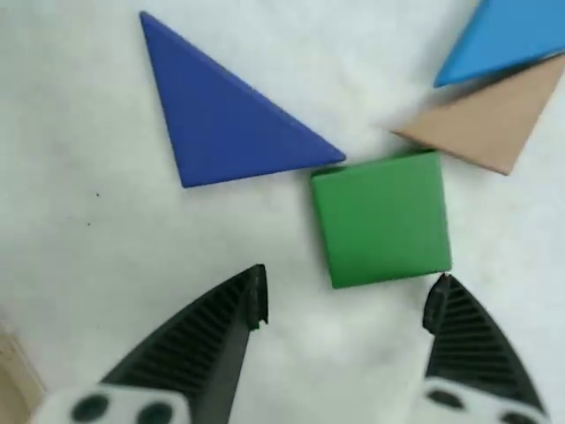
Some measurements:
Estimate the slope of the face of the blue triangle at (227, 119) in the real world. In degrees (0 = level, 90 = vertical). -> 1°
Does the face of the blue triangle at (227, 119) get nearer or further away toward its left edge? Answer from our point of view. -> Further away
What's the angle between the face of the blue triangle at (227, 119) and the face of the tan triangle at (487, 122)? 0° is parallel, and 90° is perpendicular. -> 0°
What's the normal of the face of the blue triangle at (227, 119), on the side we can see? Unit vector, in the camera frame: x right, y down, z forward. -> [-0.14, 0.29, -0.95]
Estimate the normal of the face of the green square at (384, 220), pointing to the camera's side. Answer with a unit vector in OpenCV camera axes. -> [-0.13, 0.29, -0.95]
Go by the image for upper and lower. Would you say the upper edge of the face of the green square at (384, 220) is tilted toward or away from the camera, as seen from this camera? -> Toward the camera
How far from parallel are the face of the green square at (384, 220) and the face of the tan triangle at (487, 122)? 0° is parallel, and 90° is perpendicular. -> 1°
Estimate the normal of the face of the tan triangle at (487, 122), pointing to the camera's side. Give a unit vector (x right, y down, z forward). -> [-0.14, 0.30, -0.94]
